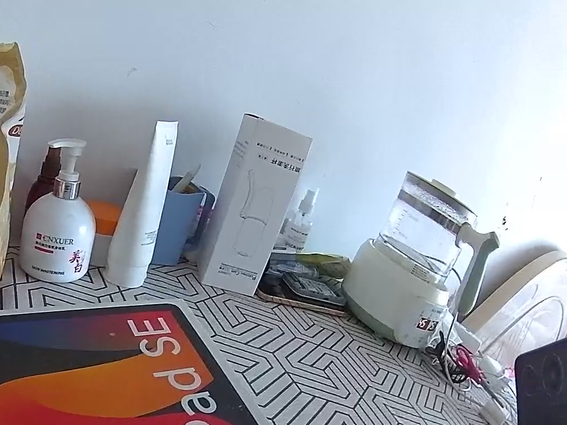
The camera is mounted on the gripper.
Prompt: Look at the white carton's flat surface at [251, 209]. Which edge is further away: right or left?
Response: the right edge

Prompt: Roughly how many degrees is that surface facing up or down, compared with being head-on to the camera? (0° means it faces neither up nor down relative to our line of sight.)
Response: 17° down

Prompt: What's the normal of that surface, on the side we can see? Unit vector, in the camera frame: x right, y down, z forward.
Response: [0.28, 0.30, -0.91]

